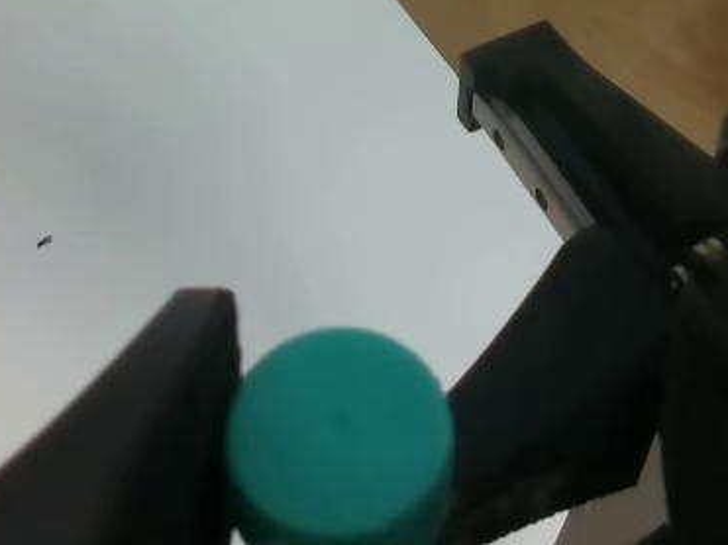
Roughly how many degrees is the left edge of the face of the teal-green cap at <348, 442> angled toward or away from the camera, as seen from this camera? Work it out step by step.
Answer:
Normal (right, down, forward): [0.00, -0.58, -0.82]
Result: away by 1 degree
